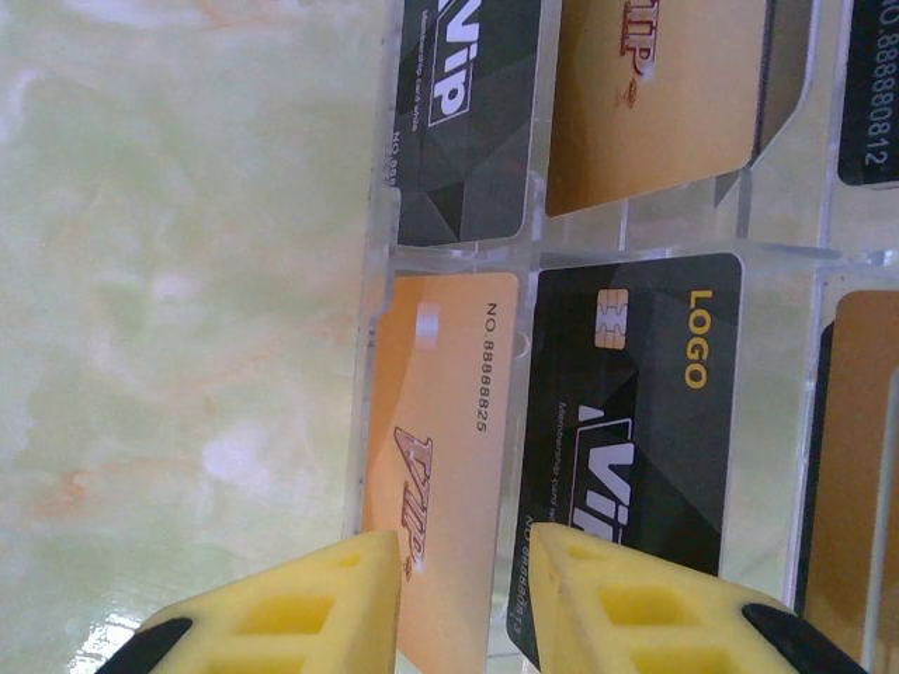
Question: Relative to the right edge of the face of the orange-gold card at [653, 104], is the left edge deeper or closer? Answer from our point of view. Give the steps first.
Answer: Normal (right, down, forward): (-0.91, -0.06, -0.40)
Result: Deeper.

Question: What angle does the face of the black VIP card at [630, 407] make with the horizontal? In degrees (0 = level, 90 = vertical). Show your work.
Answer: Normal (right, down, forward): (-0.78, -0.05, -0.62)
Up: (0.14, 0.03, -0.99)
Result: 59°.

